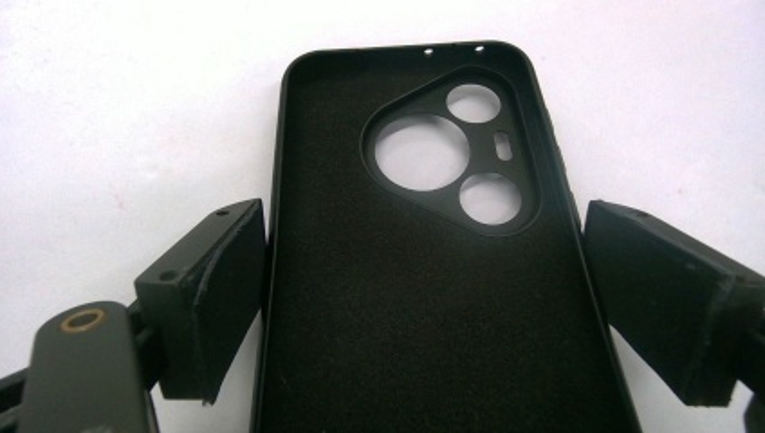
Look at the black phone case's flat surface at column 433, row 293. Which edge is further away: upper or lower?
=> The upper edge
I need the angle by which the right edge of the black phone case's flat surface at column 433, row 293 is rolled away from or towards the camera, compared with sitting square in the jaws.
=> 2° towards the camera
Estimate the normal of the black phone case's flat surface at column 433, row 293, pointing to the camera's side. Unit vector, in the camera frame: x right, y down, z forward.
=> [-0.04, -0.49, -0.87]
